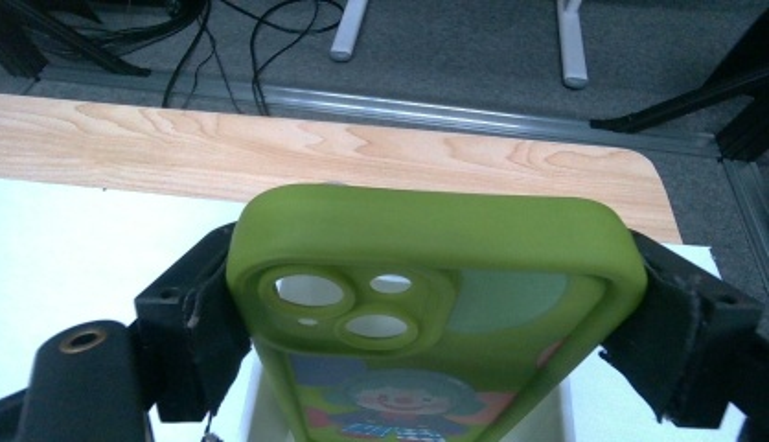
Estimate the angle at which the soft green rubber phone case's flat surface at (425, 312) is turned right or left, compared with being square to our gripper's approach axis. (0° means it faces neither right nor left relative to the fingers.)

1 deg left.

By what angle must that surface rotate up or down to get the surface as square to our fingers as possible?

Turn it 28 deg up.

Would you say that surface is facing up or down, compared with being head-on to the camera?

Down.

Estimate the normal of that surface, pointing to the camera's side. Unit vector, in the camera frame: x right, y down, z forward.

(-0.01, 0.72, -0.70)

